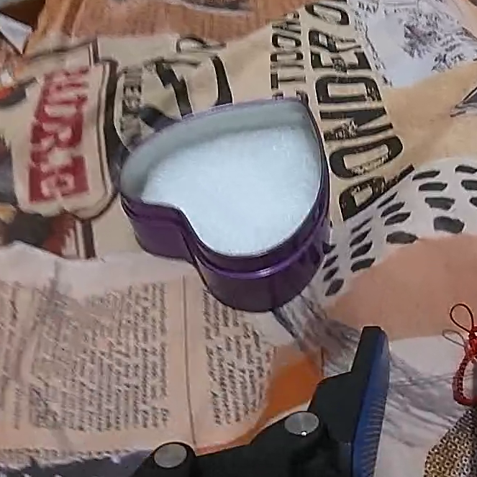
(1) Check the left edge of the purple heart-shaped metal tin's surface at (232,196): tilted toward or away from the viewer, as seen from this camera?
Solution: Away from the viewer
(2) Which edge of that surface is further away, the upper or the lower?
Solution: The upper edge
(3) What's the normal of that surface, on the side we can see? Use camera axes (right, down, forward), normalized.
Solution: x=-0.26, y=-0.63, z=-0.73
